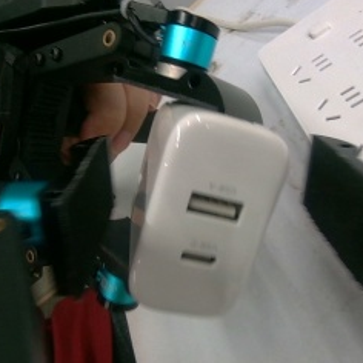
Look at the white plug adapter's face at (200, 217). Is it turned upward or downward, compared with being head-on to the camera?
down
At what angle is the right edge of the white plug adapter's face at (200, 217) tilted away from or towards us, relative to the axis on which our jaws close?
away by 2 degrees
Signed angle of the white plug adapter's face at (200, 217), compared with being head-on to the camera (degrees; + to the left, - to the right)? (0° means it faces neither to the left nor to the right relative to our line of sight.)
-5
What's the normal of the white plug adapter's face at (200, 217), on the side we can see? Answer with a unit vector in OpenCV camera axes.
[0.03, 0.27, -0.96]
